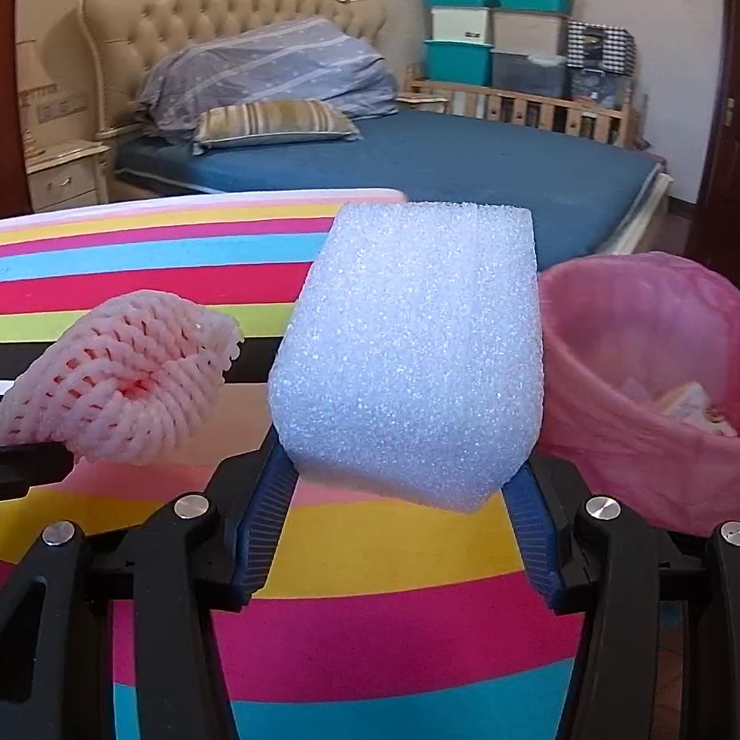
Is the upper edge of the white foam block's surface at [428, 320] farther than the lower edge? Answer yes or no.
Yes.
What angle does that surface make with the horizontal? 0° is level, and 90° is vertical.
22°.
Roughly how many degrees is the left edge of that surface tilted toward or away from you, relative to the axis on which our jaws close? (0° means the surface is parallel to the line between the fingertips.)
Away from me by 1°.
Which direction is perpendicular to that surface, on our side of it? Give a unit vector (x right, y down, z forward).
(-0.06, -0.50, -0.87)
